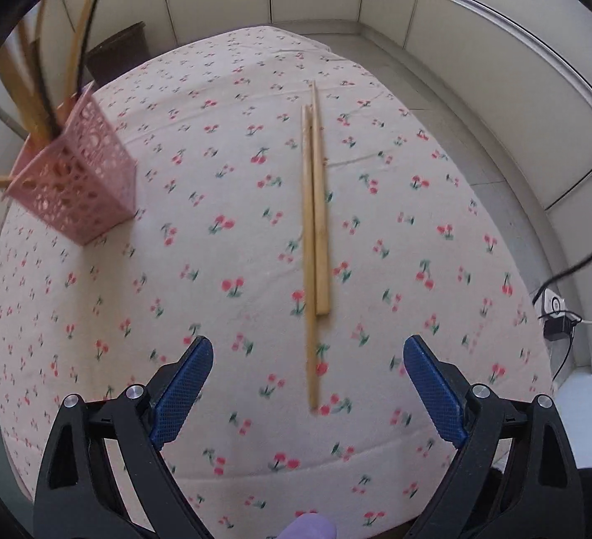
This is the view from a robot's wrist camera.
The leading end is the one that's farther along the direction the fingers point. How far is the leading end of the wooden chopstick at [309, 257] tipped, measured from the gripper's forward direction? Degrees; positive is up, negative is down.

56

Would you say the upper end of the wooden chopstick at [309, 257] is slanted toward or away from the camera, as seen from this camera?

Away

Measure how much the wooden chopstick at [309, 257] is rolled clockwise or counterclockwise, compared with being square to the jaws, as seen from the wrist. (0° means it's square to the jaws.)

2 deg counterclockwise

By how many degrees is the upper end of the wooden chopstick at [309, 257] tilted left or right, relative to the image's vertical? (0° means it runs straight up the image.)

1 deg left

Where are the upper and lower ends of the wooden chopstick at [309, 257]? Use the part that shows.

[305, 105] and [312, 410]

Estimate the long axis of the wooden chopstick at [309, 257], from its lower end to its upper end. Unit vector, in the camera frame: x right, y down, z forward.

[-0.01, -0.95, 0.32]

